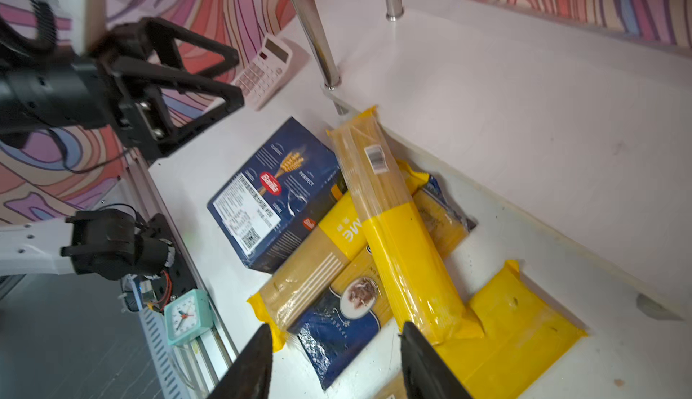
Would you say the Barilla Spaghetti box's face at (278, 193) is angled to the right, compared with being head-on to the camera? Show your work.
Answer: Normal (right, down, forward): (-0.22, -0.40, -0.89)
Result: no
